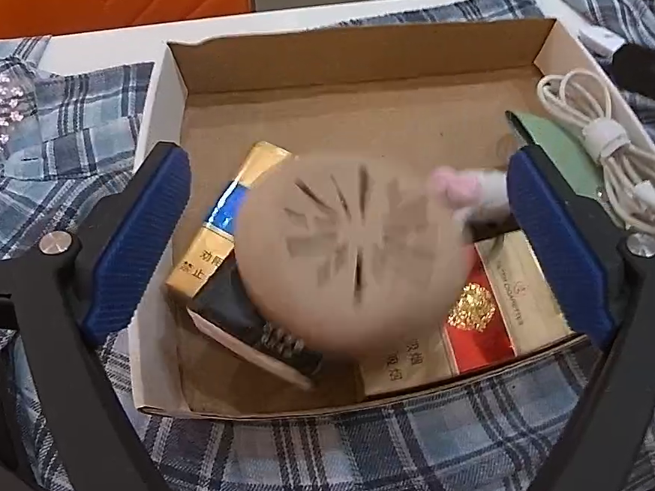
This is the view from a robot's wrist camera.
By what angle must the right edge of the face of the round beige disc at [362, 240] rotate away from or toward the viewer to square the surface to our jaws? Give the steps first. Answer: Normal (right, down, forward): x=0.04, y=-0.34, z=-0.94
Line between the fingertips: x=1.00, y=0.01, z=-0.02
Result: Turn it 3 deg toward the viewer.
